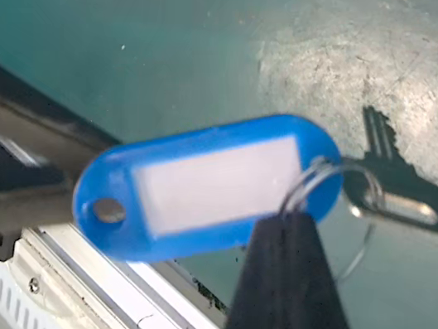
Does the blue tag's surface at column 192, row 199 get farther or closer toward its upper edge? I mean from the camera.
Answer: closer
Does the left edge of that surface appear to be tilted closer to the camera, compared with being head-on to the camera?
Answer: no
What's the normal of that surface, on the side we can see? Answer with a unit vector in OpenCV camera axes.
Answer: [-0.12, 0.51, -0.85]
